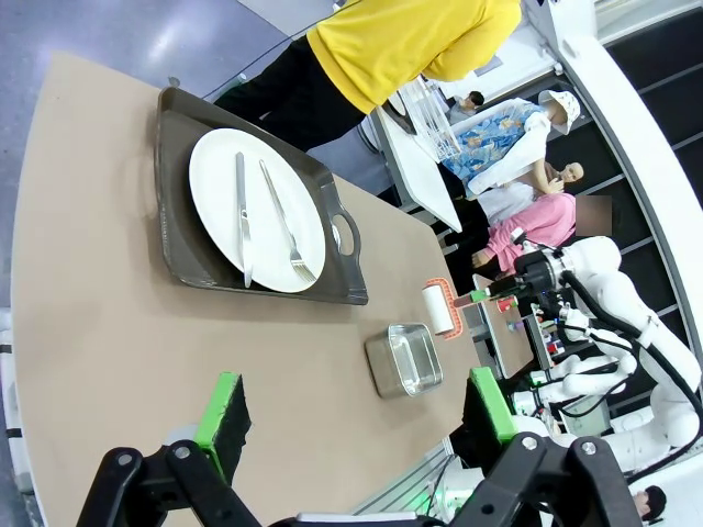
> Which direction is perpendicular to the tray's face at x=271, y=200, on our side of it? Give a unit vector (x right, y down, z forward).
(0.76, -0.37, -0.53)
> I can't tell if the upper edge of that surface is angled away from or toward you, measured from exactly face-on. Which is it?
away from me
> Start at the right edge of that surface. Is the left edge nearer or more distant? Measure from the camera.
nearer
